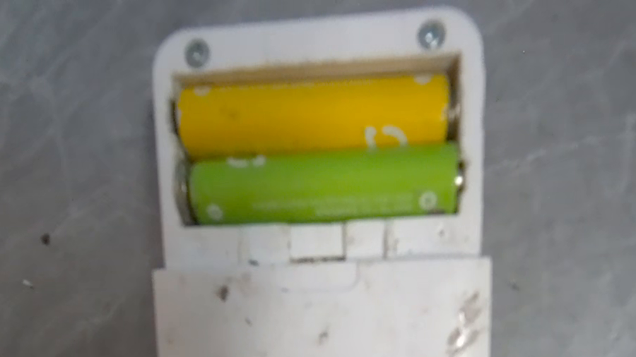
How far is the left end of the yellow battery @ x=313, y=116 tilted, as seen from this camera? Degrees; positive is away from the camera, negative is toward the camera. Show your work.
Ends: left x=175, y=122; right x=450, y=111
Axis, right to left (right, down, forward): x=-0.99, y=0.03, z=0.13
Result: 8

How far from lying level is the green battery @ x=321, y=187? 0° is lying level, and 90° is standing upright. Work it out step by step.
Ends: left x=180, y=197; right x=462, y=178
Axis, right to left (right, down, forward): x=-0.99, y=0.06, z=0.12
Up: x=-0.20, y=-0.30, z=-0.93
Result: 4°

